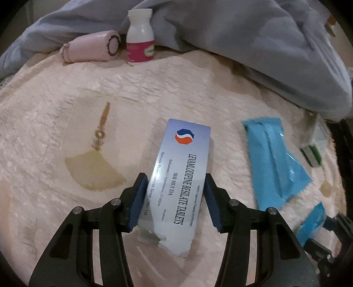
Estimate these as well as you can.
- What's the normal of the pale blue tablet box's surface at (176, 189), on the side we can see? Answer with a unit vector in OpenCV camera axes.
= (0.04, -0.48, -0.87)
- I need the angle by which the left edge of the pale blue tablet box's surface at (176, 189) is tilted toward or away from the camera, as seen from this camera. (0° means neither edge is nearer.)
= toward by 3°
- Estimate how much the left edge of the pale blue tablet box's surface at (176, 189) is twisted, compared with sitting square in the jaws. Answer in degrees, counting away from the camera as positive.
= -1
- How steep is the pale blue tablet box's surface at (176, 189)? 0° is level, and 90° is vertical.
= 7°
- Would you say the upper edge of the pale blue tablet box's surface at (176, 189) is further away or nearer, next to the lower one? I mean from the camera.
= further away
